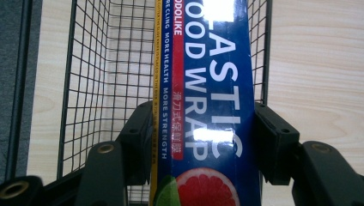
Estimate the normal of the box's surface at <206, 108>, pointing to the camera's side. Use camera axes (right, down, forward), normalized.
x=0.12, y=-0.22, z=-0.97
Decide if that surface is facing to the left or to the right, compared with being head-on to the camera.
Right.
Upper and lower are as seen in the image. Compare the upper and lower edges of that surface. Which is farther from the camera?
Upper.
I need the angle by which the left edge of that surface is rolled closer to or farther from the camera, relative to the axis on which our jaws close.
7° closer.
